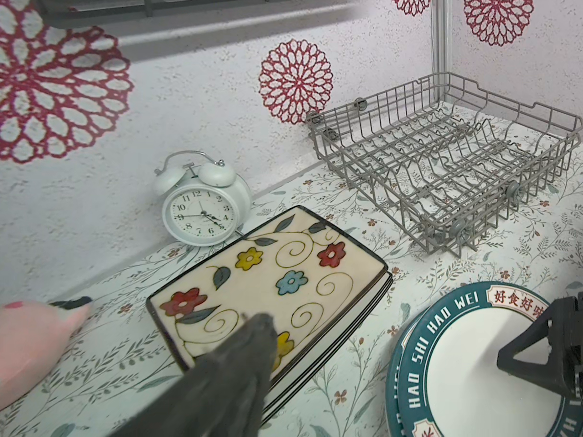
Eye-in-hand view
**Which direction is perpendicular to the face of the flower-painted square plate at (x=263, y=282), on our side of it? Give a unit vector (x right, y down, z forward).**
x=-0.24, y=-0.76, z=-0.61

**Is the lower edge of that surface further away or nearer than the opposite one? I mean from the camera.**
Nearer

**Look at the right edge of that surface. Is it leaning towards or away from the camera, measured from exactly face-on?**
Towards

